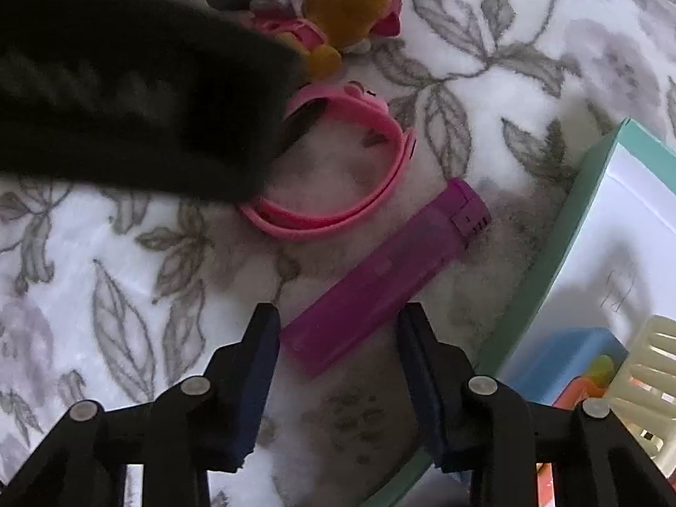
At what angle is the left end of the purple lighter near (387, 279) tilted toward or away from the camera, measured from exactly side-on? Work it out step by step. Ends: left (294, 361); right (476, 192)
Axis, right to left (right, down, forward): (-0.74, 0.66, -0.07)
Result: Toward by 8 degrees.
